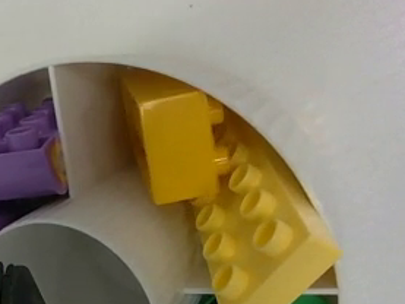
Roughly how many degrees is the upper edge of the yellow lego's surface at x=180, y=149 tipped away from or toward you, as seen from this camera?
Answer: Toward by 9 deg.
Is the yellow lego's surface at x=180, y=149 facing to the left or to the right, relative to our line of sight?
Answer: Right.
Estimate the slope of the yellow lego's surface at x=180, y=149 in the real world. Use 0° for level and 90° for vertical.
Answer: 24 deg.
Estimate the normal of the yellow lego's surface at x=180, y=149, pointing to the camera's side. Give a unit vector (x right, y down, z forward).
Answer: x=0.21, y=0.16, z=-0.97
